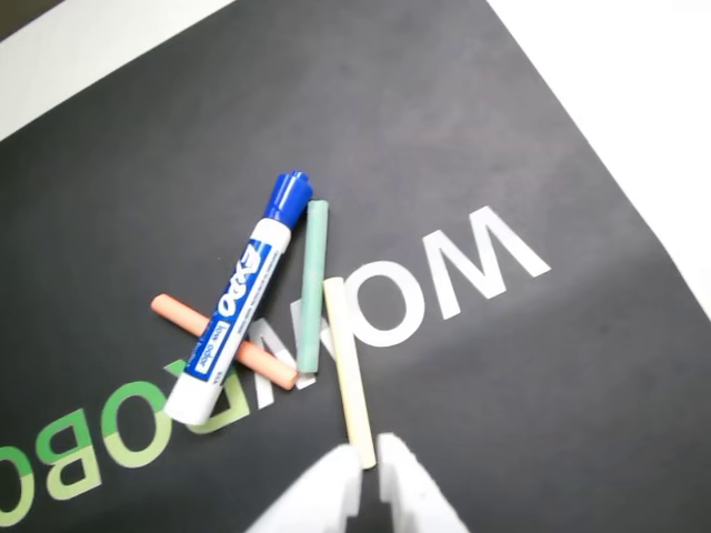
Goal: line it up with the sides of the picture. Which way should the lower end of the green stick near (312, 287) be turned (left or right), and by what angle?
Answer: Turn it 4° right
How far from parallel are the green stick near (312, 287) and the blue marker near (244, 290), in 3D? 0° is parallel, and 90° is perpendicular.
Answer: 19°
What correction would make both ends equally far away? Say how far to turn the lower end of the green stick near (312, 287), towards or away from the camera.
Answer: Turn it 7° away from the camera
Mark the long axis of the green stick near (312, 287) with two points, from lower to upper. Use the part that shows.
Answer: (305, 378) and (319, 199)
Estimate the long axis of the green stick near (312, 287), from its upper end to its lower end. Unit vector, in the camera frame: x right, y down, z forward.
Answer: [-0.06, 0.98, -0.17]
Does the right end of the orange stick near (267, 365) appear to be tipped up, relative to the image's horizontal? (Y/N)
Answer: N
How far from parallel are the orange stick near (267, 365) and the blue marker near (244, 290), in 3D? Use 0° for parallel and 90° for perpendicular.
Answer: 81°
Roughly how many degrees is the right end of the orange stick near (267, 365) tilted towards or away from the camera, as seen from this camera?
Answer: 14° towards
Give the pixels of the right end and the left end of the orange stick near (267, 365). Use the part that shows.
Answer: (295, 383) and (237, 347)
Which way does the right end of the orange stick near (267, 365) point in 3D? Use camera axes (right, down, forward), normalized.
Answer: [0.86, 0.47, -0.18]
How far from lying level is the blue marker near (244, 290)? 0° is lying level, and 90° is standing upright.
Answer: 8°
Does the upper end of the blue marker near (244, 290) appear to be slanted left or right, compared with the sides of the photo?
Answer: Right
